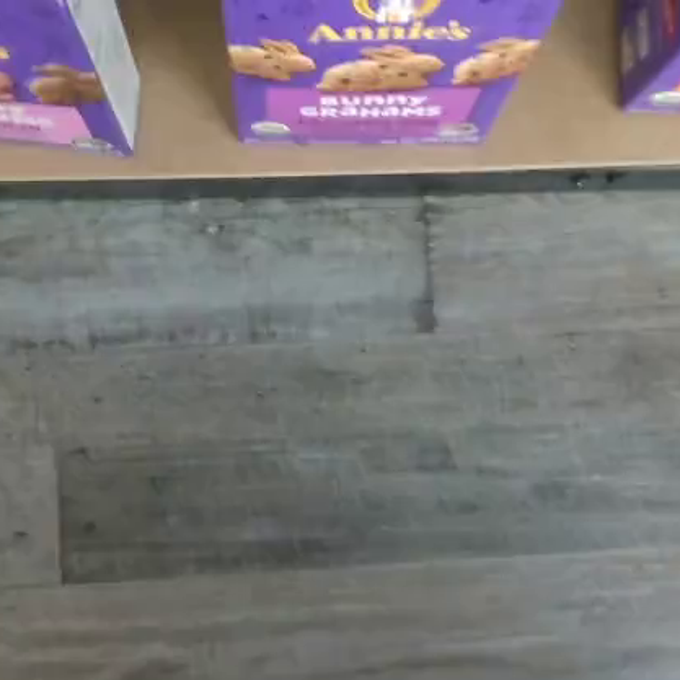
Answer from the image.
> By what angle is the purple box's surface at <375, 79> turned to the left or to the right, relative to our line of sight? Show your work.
Normal (right, down, forward): [0.02, 0.99, -0.14]
Result: 4° right
